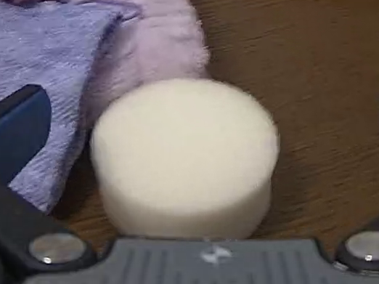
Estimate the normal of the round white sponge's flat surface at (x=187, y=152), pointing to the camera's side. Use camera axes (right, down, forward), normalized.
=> x=-0.01, y=-0.62, z=-0.79
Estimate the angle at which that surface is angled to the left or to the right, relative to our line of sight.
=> 1° to the left
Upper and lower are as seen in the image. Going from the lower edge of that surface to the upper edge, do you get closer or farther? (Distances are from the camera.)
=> farther
